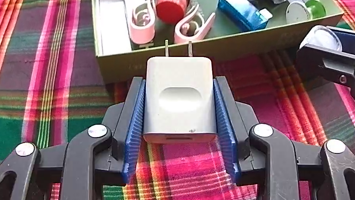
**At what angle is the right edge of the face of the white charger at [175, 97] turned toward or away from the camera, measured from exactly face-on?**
3 degrees away from the camera.

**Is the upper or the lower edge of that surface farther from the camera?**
The upper edge.

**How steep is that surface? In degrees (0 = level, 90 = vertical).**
7 degrees.

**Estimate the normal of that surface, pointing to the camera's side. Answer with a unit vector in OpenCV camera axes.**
(0.06, -0.34, -0.94)

